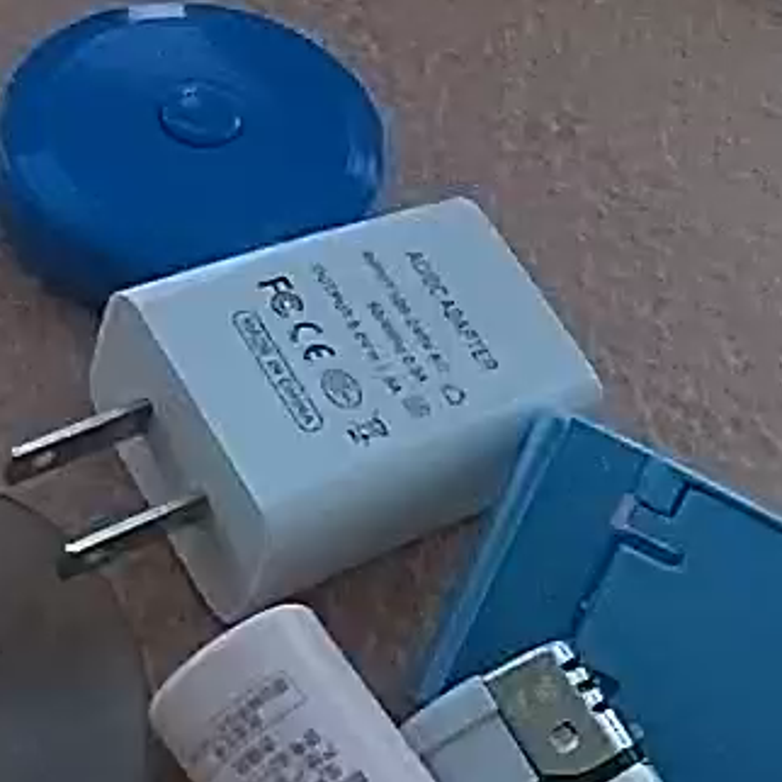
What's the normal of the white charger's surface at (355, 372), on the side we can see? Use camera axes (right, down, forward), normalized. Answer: (0.31, -0.55, -0.78)
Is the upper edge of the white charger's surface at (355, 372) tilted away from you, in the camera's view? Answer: Yep
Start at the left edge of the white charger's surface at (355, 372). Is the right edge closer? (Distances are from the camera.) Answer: Nope
